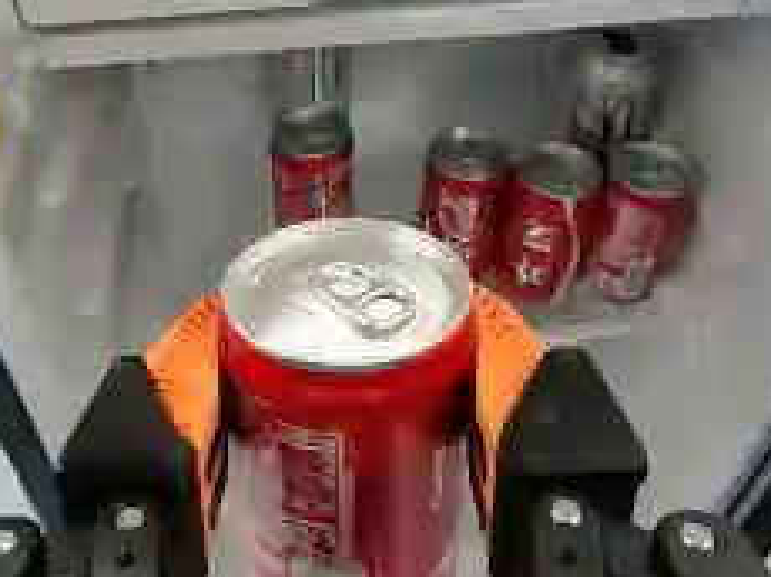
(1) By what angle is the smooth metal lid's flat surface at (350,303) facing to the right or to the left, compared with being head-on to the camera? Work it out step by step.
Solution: Normal (right, down, forward): (0.03, -0.75, -0.66)
Result: 1 degree right
